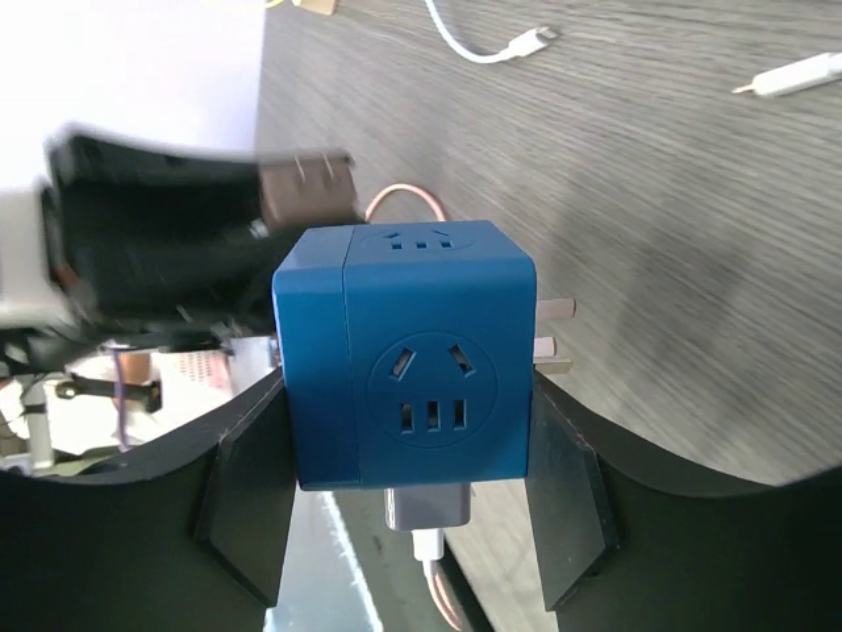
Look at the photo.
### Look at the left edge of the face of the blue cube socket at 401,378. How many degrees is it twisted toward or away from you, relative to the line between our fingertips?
4 deg toward

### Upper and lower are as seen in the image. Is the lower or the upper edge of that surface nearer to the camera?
upper

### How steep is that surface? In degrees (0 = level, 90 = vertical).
65 deg

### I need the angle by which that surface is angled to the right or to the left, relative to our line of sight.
2 deg right

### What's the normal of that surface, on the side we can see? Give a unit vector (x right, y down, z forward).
[0.06, 0.30, -0.95]

